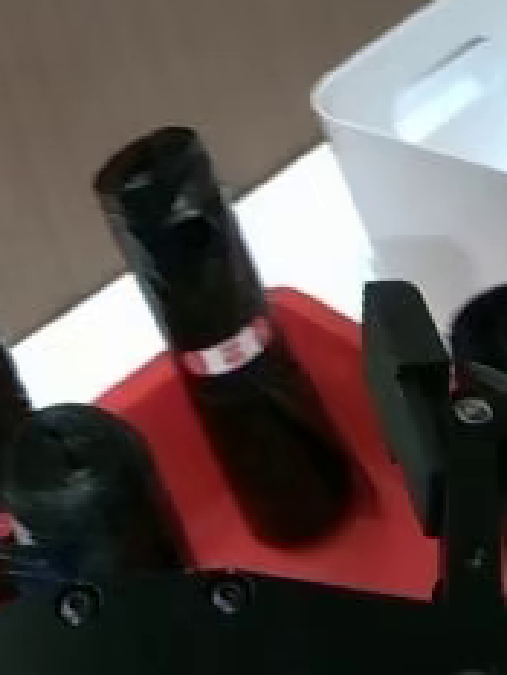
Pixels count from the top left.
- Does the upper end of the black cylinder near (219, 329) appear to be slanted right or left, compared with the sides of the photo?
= Left
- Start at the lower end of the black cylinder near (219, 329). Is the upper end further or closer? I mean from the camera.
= Closer
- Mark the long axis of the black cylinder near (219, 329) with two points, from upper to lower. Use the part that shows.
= (138, 138) and (308, 541)
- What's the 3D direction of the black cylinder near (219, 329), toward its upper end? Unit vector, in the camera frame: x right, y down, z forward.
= (-0.33, -0.80, -0.51)
